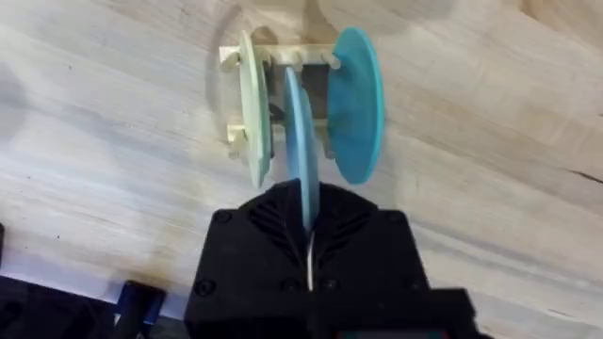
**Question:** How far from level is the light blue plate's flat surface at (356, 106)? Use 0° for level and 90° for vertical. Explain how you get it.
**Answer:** Normal (right, down, forward): [-0.98, 0.08, -0.19]
Up: [0.05, 0.41, -0.91]
Result: 81°.

